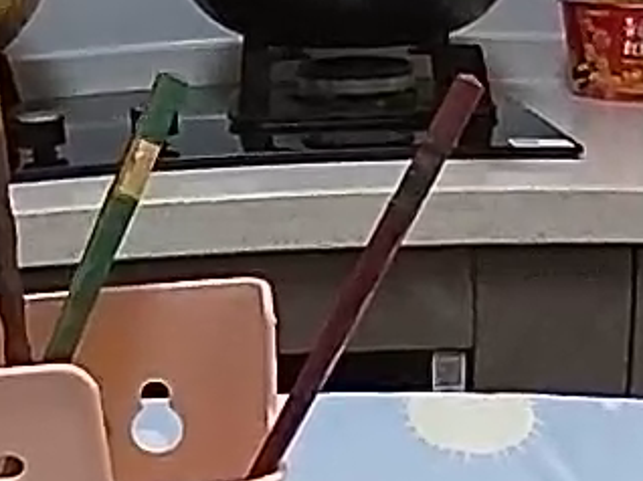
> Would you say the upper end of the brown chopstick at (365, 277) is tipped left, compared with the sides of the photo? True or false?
false
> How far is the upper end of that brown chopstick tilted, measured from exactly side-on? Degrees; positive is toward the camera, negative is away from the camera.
7
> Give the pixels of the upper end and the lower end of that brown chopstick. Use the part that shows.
(473, 77) and (256, 479)
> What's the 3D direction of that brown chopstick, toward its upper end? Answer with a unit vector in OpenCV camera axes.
(0.46, -0.88, -0.11)
